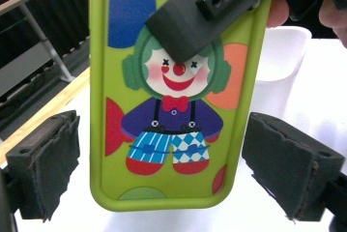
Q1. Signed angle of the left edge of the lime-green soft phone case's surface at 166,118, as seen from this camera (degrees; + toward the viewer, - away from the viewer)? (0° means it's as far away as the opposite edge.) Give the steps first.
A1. Normal (right, down, forward): x=0.26, y=0.27, z=-0.93
Result: 14

